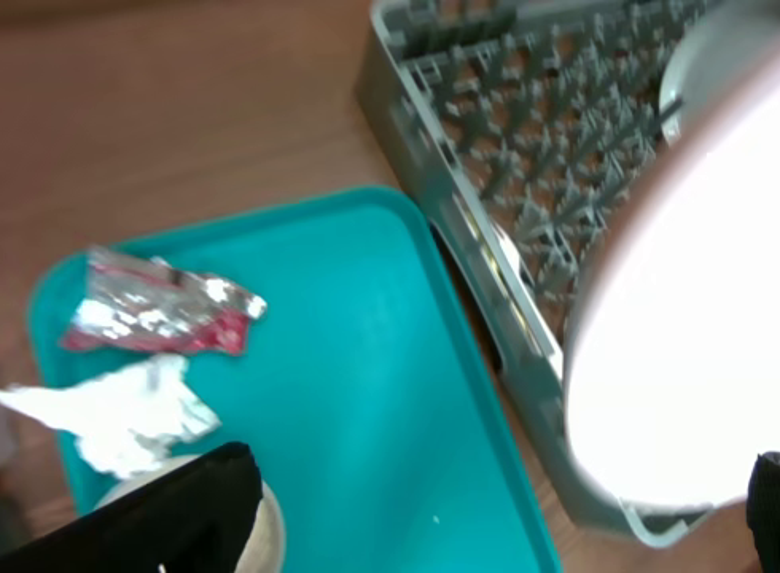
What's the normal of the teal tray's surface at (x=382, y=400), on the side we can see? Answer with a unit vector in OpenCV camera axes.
(0.10, -0.26, -0.96)
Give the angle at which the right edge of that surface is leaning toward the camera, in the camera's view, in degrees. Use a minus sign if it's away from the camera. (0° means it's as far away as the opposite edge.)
-5
